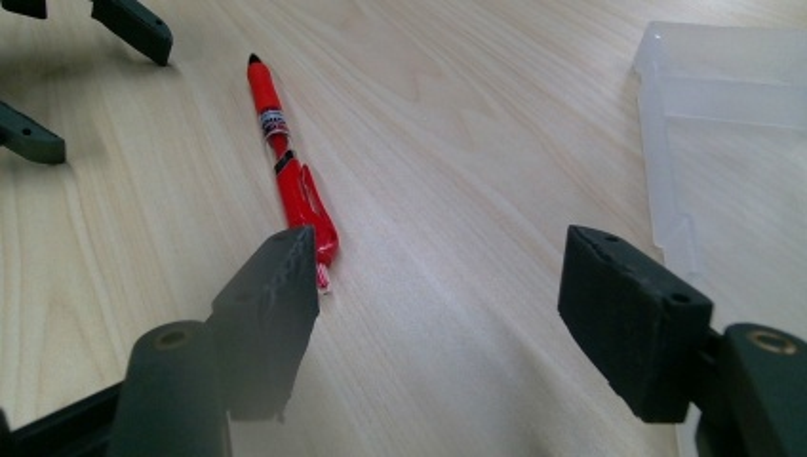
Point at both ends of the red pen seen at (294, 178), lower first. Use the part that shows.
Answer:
(340, 286) and (244, 56)
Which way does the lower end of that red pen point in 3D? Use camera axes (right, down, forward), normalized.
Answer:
[0.42, 0.75, -0.51]
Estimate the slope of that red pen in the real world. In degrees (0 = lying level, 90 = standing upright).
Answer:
2°.
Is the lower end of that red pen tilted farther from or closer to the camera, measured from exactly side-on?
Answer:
Closer.
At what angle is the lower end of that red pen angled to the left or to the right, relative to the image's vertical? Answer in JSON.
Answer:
{"direction": "right", "degrees": 23}
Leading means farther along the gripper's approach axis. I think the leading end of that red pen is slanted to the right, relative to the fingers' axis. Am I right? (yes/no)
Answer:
No.
